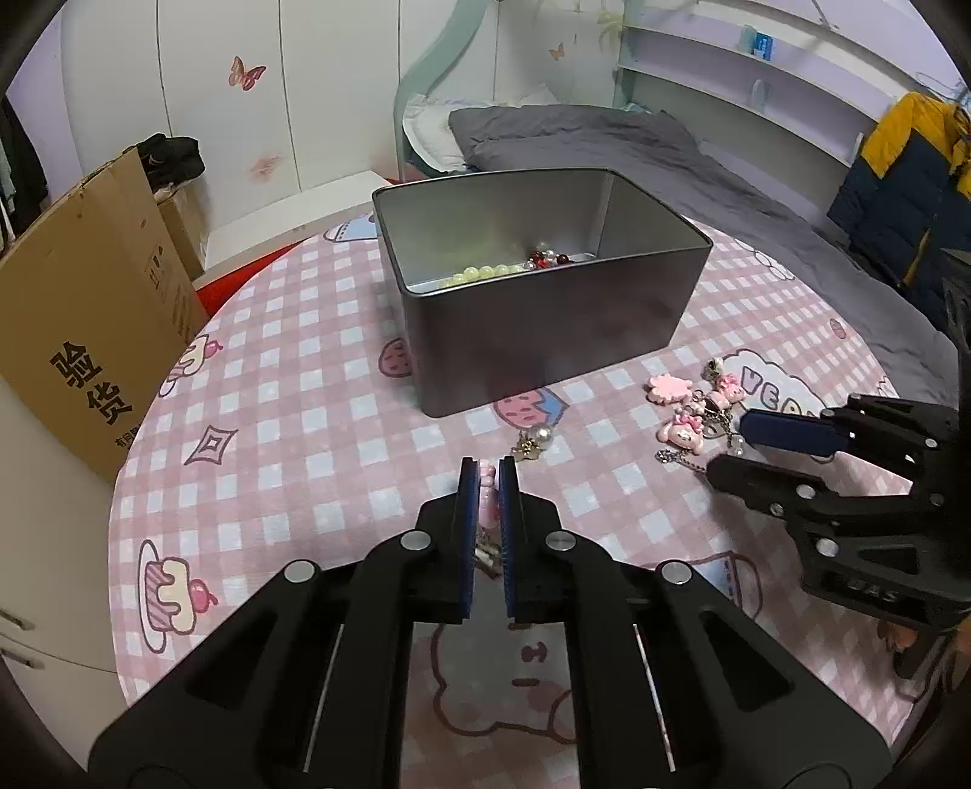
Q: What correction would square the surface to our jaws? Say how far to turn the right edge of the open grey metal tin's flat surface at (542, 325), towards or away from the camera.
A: turn it 21 degrees towards the camera
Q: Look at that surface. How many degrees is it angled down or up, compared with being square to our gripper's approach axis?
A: 36 degrees down
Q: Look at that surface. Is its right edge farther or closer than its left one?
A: farther
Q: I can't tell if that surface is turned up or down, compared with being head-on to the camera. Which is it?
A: down
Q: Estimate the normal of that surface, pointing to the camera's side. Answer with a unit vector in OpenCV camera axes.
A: (0.35, 0.76, -0.55)
